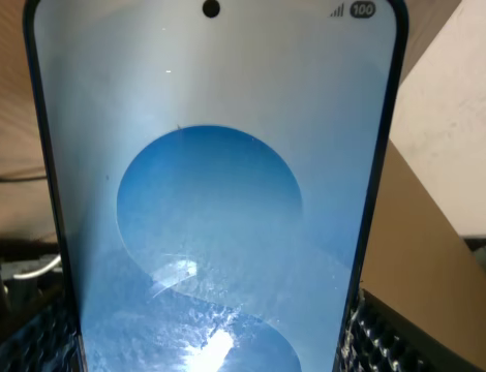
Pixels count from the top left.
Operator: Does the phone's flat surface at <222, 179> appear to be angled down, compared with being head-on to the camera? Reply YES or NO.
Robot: YES
